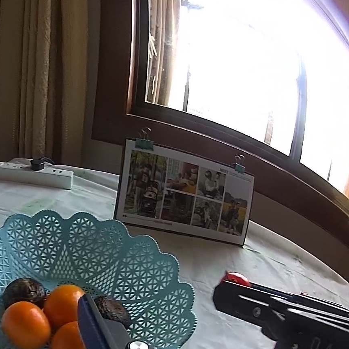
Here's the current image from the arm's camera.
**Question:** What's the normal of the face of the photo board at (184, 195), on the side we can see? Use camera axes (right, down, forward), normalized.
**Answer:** [0.40, -0.01, -0.92]

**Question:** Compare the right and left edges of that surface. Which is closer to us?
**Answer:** Left.

